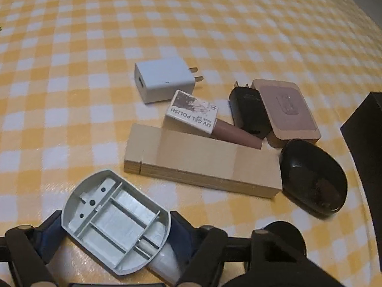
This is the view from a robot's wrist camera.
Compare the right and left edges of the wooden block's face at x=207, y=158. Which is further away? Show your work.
Normal (right, down, forward): [0.25, -0.51, -0.83]
Result: The right edge

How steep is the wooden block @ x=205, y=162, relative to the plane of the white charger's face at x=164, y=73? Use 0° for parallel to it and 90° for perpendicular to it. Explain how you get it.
Ends: left x=126, y=146; right x=283, y=180
Axis, right to left (right, down, forward): [-0.96, -0.21, -0.17]
Other normal: [0.23, -0.47, -0.85]
Result: 1 deg

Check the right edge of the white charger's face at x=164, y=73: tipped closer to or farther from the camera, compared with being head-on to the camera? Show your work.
Normal (right, down, forward): [0.23, -0.47, -0.85]
Result: Farther from the camera

